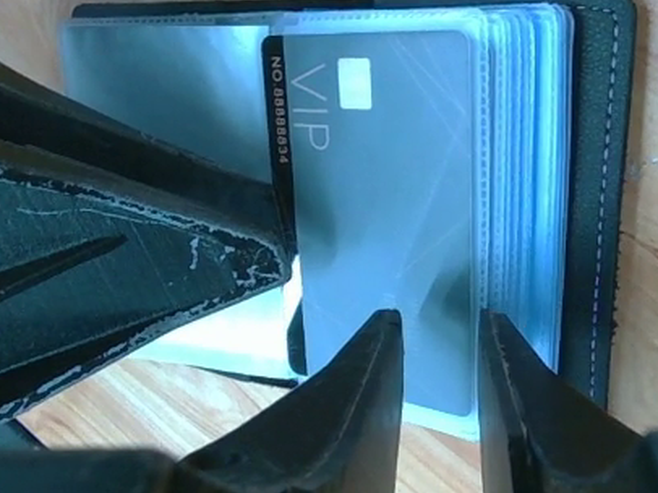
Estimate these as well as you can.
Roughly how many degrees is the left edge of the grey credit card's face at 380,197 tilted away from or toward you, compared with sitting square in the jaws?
Away from me by 28°.
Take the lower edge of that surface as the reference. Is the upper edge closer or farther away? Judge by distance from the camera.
Closer.
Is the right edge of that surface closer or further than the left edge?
Closer.
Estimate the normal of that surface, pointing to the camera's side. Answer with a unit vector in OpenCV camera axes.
(-0.61, 0.28, -0.74)
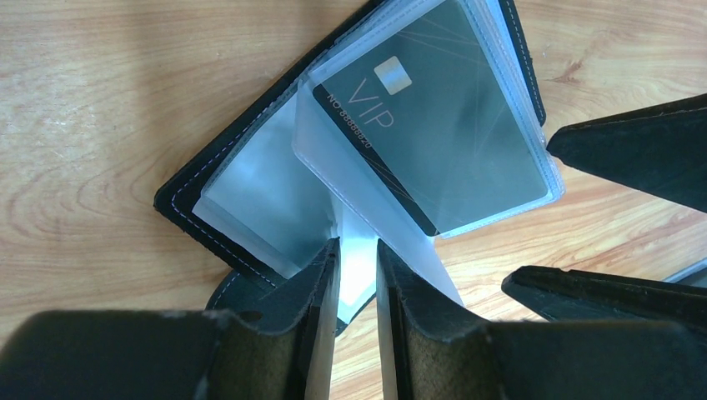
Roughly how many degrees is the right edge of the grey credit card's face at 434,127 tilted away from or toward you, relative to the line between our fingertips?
Toward me by 8°.
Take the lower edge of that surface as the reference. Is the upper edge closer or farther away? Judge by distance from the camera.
Closer.
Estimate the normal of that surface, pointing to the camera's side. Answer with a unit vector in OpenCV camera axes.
(-0.15, 0.66, -0.74)
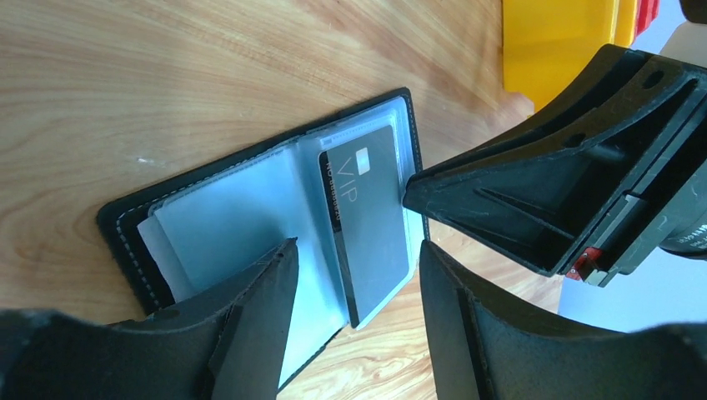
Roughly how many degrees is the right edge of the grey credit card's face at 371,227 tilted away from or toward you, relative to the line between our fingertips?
Away from me by 50°.
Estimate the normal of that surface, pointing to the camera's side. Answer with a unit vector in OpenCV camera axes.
(0.76, 0.15, -0.63)
